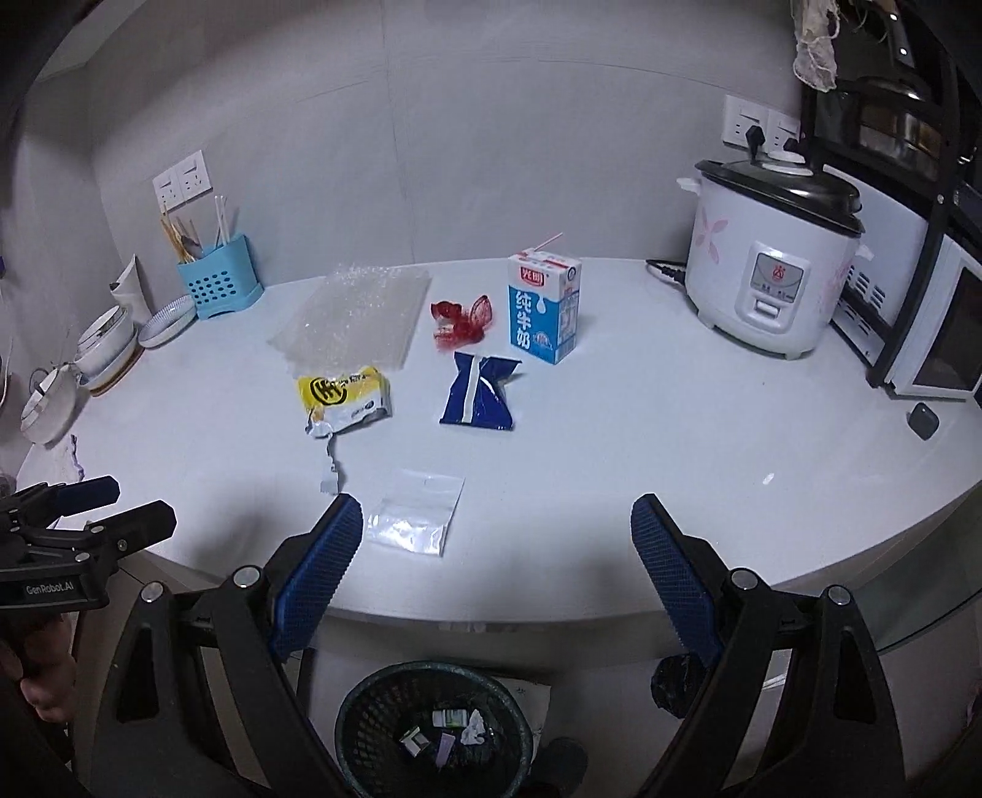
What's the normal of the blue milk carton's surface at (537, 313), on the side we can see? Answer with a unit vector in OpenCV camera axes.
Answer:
x=-0.69, y=0.52, z=-0.51
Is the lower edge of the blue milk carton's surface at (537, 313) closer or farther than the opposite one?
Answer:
Farther.
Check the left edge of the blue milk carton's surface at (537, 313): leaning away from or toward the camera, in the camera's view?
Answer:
Away.
